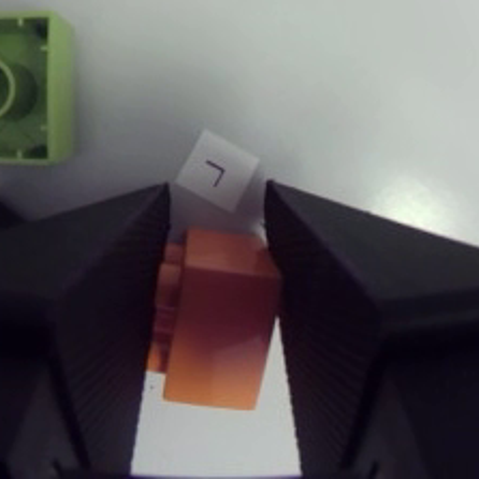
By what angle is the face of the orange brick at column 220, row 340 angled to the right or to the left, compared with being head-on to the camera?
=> right by 2 deg
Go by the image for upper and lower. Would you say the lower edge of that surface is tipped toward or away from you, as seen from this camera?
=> away
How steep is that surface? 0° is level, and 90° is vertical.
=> 3 deg
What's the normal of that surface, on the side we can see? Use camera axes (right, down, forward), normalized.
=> [0.07, 0.23, -0.97]
